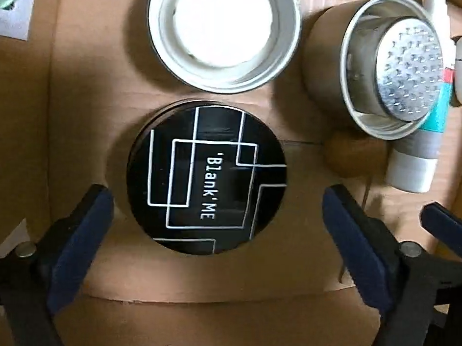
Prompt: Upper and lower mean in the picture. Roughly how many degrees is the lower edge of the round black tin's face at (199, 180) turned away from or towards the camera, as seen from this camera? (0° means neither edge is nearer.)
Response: Away by 23°

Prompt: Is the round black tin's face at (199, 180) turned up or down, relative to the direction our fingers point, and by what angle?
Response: Up by 7°

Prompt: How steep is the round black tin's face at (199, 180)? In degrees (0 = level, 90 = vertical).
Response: 1°

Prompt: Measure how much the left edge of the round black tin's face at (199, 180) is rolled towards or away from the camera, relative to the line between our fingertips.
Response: Towards by 9°

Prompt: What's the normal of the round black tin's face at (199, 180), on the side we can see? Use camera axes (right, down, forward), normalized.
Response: [0.22, 0.37, -0.90]

